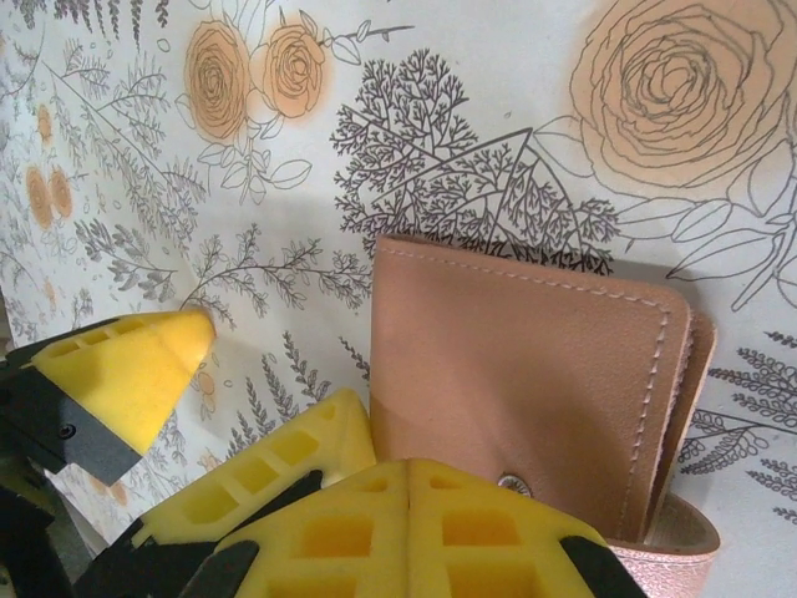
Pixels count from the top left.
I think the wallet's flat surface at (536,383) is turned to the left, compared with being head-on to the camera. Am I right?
Yes
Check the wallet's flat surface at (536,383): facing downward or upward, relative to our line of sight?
Down
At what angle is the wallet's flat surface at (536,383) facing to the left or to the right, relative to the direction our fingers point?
39 degrees left
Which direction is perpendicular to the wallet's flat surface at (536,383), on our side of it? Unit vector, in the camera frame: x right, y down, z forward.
x=-0.63, y=0.19, z=-0.76
